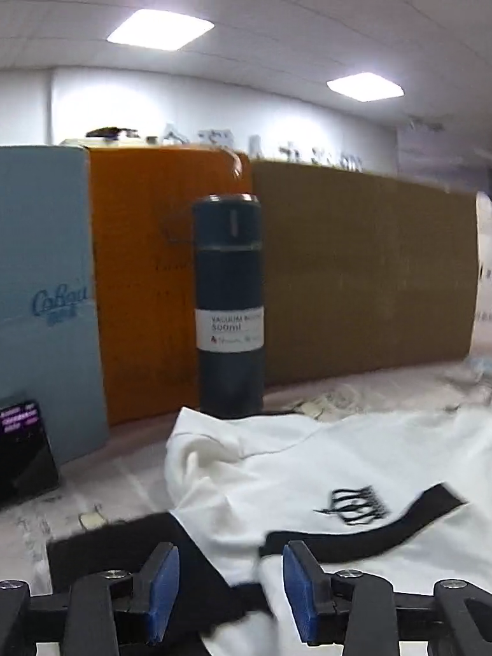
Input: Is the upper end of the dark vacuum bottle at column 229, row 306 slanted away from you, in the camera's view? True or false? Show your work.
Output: Ends: upper column 224, row 194; lower column 234, row 418
Axis, lower to upper (right, down, forward): (-0.04, -0.98, -0.19)
Result: False.
